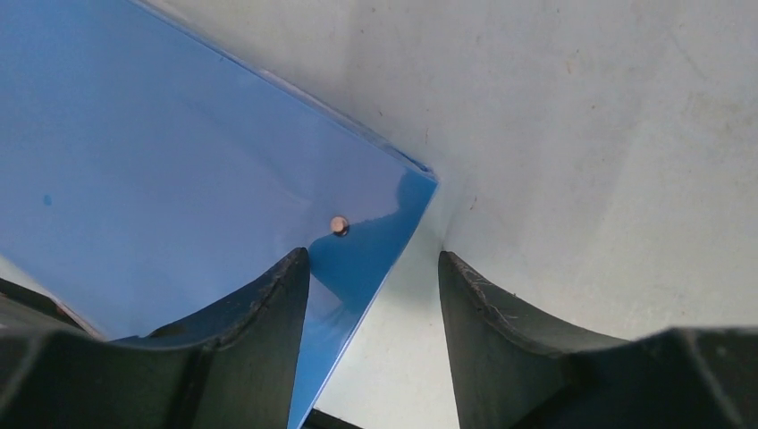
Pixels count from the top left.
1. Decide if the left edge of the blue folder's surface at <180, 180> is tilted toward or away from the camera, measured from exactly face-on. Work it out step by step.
Normal (right, down, forward): x=-0.27, y=0.21, z=-0.94
Result: Away from the camera.
